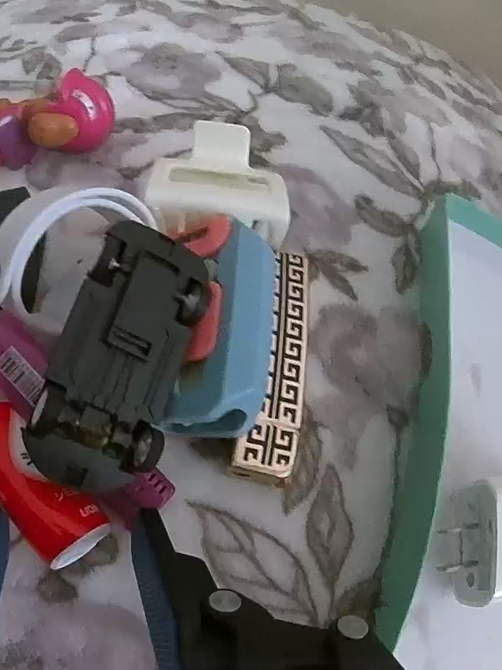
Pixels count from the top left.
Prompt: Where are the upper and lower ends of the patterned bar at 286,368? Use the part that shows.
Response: 294,253 and 268,482

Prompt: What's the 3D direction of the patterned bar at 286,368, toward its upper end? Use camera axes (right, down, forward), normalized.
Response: [0.13, -0.88, 0.46]

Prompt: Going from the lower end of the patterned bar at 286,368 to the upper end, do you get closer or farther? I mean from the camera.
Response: Farther

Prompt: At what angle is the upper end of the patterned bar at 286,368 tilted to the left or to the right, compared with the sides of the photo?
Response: 7° right

